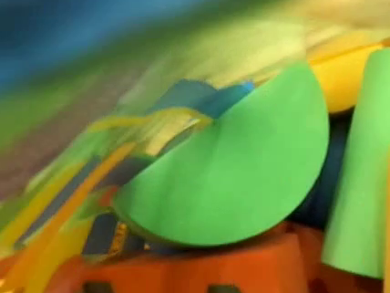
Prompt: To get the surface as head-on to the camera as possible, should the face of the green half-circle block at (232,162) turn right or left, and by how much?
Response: turn it 7° right

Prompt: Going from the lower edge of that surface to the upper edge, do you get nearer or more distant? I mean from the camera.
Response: more distant

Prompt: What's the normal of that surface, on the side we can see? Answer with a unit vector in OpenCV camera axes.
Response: x=-0.16, y=-0.21, z=-0.96

